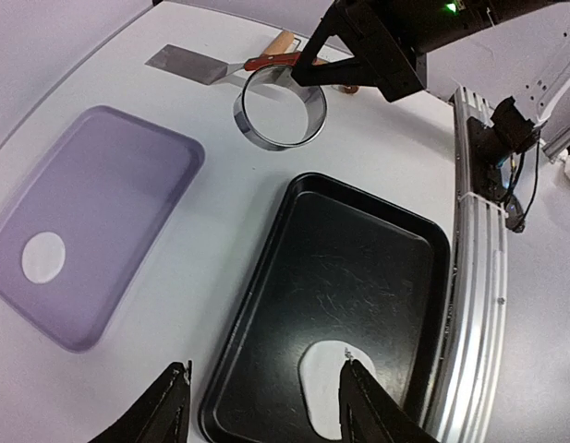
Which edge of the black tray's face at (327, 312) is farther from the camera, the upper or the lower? The upper edge
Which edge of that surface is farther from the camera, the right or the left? The right edge
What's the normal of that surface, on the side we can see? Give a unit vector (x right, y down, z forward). [0.19, -0.42, -0.89]
